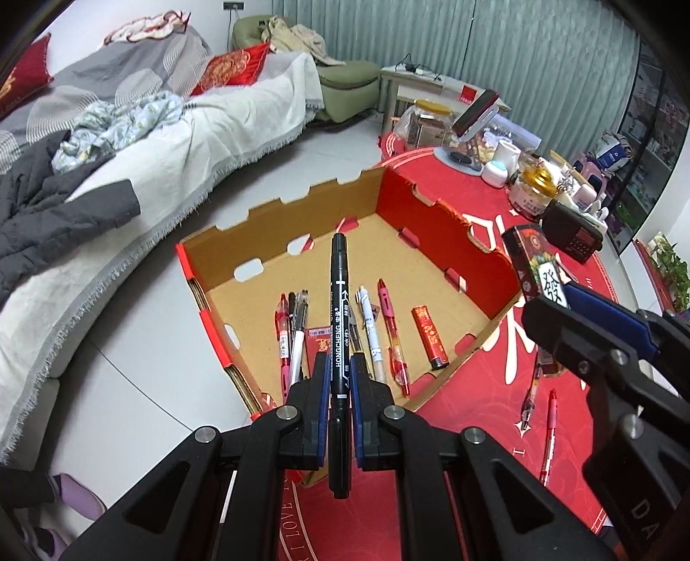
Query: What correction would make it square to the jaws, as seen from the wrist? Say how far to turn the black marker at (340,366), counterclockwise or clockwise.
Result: 0 degrees.
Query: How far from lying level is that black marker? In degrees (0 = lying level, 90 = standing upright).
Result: 9 degrees.
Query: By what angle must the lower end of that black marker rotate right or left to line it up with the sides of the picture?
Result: 0 degrees.
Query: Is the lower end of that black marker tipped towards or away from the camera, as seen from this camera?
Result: Towards.
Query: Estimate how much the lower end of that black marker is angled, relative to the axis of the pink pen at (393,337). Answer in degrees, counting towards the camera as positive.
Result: -6
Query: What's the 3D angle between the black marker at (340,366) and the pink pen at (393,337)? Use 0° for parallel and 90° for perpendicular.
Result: 8 degrees.
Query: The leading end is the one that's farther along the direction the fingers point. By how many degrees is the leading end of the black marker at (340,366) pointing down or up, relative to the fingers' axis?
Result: Up by 49 degrees.
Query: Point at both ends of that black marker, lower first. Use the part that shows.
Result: (341,498) and (339,233)
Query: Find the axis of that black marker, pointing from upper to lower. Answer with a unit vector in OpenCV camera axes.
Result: x=0.02, y=0.88, z=-0.48
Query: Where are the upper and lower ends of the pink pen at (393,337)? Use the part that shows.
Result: (380,278) and (404,396)
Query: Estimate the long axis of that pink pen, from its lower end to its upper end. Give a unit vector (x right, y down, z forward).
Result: x=-0.12, y=-0.81, z=0.57
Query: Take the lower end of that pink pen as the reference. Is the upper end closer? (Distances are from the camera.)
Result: No.
